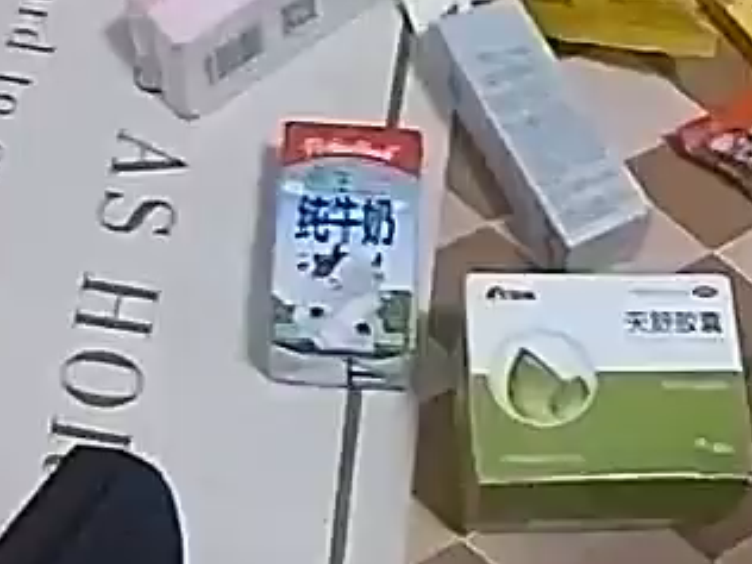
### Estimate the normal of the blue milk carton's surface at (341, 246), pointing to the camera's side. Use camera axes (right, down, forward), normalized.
x=0.01, y=-0.45, z=-0.89

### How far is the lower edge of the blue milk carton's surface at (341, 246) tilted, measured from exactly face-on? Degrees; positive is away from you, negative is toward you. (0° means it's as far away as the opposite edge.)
-28

